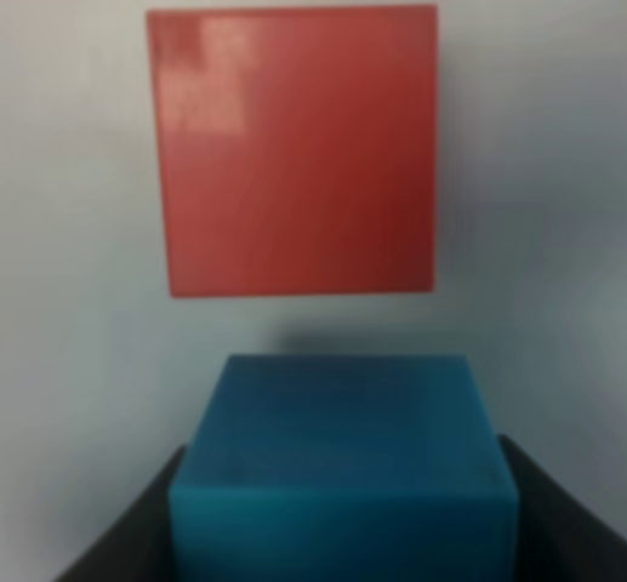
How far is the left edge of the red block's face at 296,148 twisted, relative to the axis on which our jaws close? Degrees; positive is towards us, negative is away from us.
2
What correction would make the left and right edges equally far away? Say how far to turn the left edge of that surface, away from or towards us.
turn it 1 degree away from us
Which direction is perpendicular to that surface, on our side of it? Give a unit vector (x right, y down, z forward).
[0.04, 0.23, -0.97]
